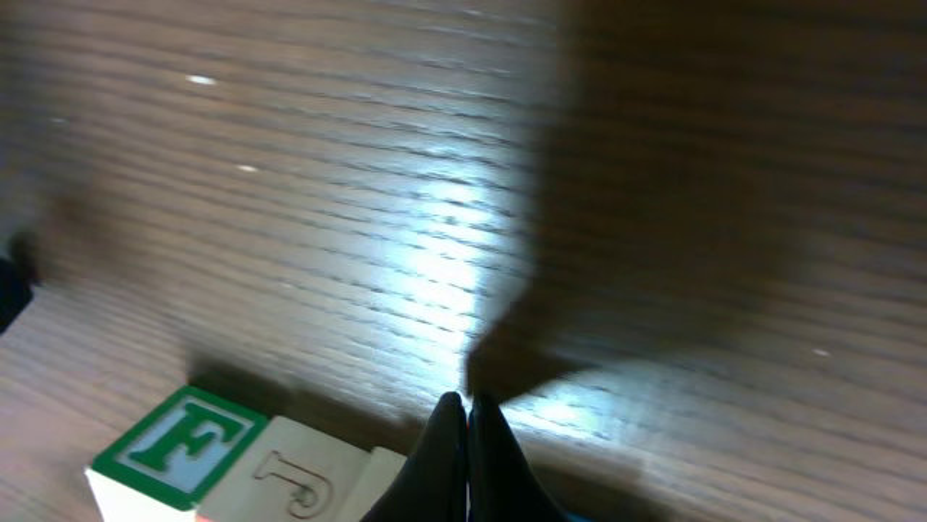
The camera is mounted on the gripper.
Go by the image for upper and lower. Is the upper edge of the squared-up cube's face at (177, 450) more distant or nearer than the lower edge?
More distant
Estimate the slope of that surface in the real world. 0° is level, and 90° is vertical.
89 degrees
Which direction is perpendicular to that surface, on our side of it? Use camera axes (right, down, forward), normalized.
[0.14, -0.85, -0.50]
